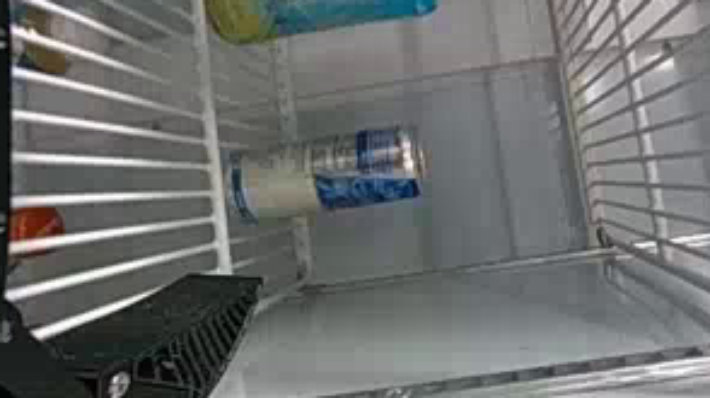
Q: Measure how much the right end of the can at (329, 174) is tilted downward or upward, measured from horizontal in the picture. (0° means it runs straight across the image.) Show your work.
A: Ends: right (423, 158); left (226, 193)
Result: Up by 10°.
